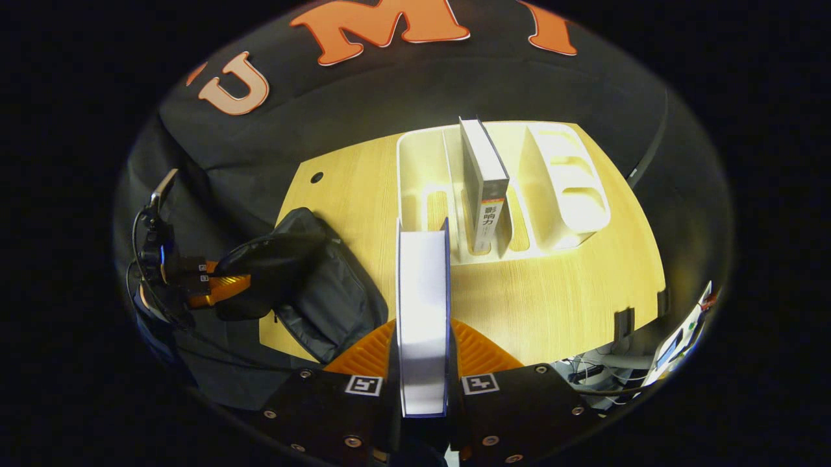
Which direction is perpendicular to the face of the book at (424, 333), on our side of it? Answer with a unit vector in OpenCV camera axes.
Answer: (-0.03, -0.33, -0.94)
